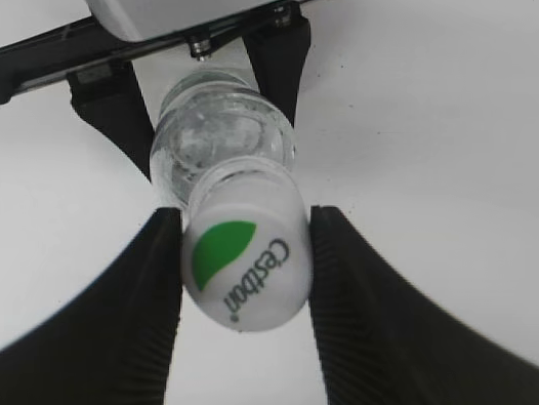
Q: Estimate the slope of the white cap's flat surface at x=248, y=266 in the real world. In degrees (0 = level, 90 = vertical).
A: 16 degrees
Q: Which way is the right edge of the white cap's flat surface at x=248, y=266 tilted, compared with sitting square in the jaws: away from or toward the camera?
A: toward
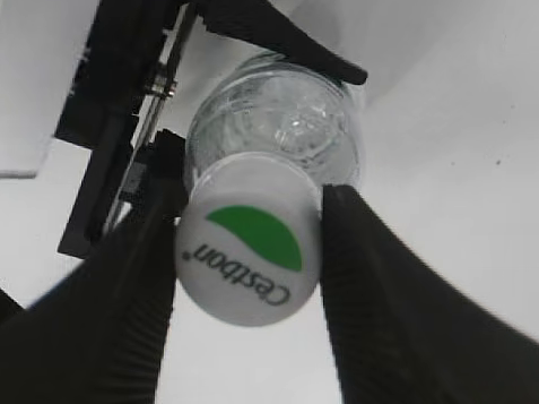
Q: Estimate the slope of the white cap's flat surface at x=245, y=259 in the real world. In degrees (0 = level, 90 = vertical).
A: 7 degrees
